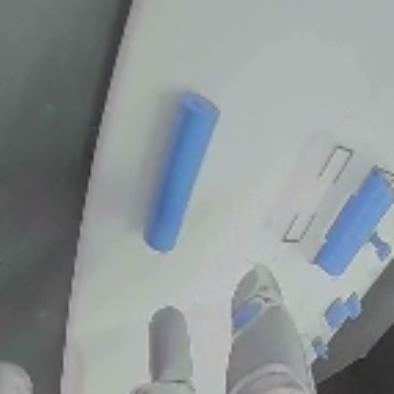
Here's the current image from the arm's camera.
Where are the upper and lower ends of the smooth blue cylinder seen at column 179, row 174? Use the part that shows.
column 203, row 98 and column 156, row 250

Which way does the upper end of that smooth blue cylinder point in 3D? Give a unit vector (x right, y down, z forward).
x=0.34, y=-0.80, z=-0.49

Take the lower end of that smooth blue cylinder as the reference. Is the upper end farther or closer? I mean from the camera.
Closer.

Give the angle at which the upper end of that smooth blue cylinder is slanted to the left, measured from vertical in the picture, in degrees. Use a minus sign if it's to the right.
-17

